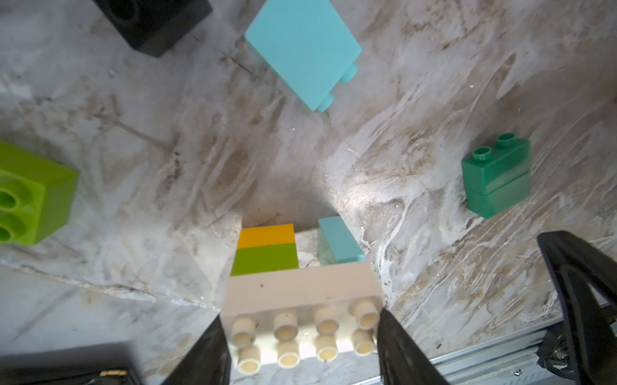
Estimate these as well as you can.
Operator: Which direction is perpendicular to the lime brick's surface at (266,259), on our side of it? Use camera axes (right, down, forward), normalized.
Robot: [-0.03, -0.91, -0.42]
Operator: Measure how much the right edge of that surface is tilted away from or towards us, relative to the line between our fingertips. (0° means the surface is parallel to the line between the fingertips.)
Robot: 2° towards
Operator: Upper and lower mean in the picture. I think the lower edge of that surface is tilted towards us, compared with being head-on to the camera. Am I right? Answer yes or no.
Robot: yes
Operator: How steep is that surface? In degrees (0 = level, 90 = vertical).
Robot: 89°
